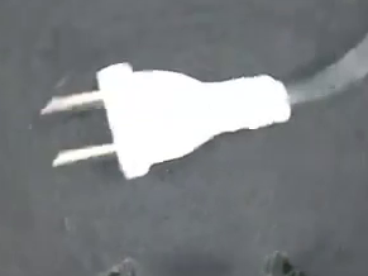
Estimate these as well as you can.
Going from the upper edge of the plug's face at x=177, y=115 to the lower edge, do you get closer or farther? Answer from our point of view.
Farther.
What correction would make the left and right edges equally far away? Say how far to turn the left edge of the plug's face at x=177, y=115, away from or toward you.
Turn it away from me by 1 degree.
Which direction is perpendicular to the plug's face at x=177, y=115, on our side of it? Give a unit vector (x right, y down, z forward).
x=0.03, y=0.30, z=-0.95
